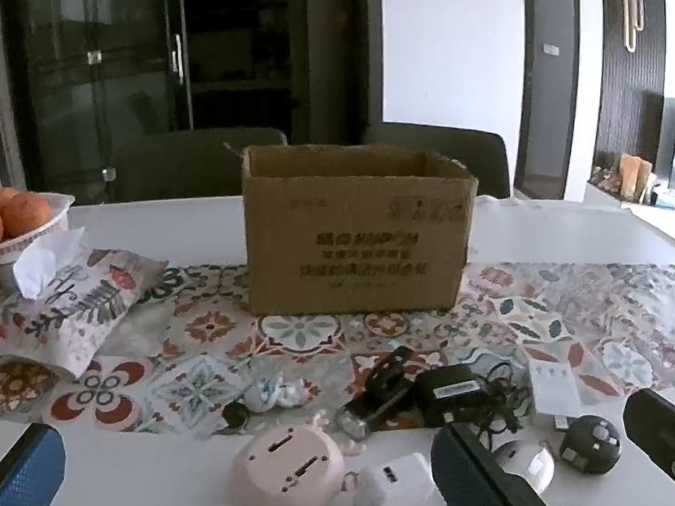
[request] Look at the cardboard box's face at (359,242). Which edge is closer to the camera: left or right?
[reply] the left edge
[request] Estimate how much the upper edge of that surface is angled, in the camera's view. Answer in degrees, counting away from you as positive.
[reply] -25
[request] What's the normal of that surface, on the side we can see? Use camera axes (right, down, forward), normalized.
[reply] [0.19, 0.43, -0.88]
